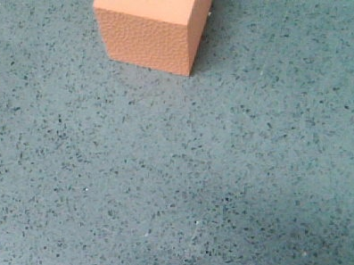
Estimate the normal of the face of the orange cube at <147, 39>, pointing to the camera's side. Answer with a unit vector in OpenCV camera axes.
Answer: [-0.27, 0.90, -0.35]
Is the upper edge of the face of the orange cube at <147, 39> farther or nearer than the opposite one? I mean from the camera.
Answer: Nearer
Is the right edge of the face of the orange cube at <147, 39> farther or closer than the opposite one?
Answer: Closer
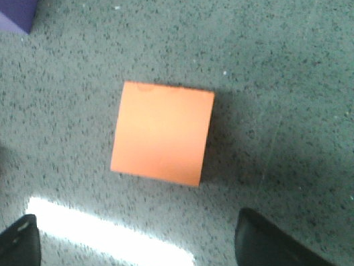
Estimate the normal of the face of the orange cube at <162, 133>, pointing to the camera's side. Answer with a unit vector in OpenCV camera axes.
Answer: [-0.06, -0.12, -0.99]
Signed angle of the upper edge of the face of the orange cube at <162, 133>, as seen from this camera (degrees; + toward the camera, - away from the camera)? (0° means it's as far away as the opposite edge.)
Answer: -7
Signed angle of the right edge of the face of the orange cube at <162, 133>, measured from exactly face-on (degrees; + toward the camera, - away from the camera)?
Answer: 6
